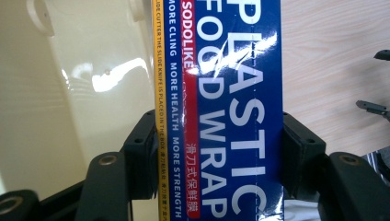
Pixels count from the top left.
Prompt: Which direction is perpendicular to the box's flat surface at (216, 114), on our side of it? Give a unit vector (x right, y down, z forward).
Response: [0.07, 0.00, -1.00]

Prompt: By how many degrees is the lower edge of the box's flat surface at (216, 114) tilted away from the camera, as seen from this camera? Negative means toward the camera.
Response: 1

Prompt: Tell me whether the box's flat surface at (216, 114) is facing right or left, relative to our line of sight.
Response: right

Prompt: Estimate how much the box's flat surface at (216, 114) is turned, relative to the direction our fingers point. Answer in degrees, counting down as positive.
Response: -18

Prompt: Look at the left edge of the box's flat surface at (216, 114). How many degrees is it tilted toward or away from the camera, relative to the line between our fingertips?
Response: toward the camera by 4°

